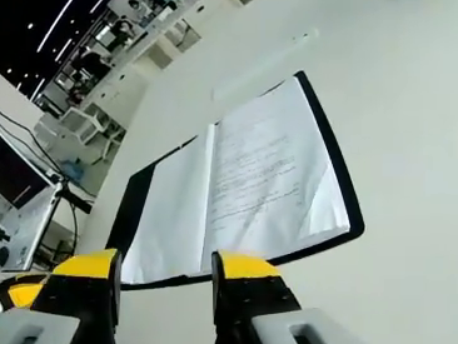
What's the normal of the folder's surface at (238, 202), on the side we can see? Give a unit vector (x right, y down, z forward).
x=-0.61, y=-0.54, z=-0.58

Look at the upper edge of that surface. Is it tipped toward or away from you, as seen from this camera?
away

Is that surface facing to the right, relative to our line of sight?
no

